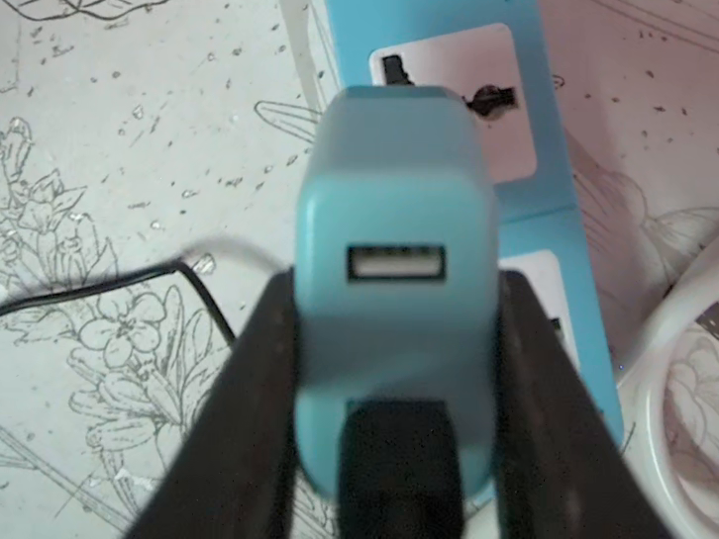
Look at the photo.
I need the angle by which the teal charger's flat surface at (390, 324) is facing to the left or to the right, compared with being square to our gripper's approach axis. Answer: right by 1 degree
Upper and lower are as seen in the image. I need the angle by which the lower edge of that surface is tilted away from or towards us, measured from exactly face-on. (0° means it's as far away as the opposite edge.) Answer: away by 25 degrees
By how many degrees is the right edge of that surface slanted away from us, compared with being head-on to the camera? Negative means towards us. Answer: 0
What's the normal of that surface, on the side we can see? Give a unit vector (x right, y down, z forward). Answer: (-0.05, 0.37, -0.93)
